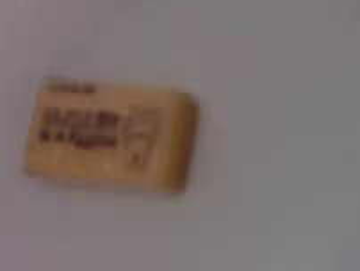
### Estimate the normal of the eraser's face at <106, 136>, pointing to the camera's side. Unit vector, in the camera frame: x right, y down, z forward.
x=-0.36, y=-0.21, z=-0.91

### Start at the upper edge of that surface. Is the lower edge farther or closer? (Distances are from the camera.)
closer

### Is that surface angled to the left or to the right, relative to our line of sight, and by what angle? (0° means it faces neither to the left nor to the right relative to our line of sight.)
25° left

